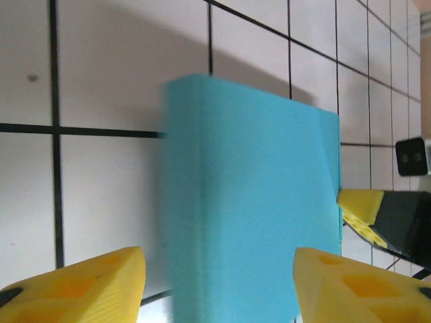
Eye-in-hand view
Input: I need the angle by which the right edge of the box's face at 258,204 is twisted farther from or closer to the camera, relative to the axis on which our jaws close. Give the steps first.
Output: Normal (right, down, forward): (0.70, -0.03, -0.71)
Line between the fingertips: (1.00, 0.00, 0.00)
Result: Farther from the camera by 45°.
